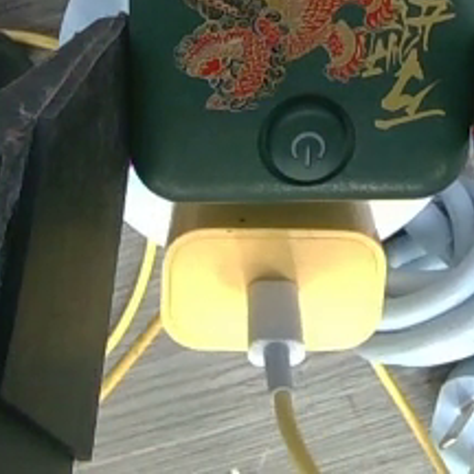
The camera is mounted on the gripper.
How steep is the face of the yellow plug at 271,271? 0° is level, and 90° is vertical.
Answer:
2 degrees
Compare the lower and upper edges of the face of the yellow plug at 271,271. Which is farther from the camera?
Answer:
lower
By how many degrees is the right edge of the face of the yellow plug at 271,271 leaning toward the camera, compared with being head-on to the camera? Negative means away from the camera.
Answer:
0
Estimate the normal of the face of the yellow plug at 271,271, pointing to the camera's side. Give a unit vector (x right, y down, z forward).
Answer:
(-0.04, 0.54, -0.84)
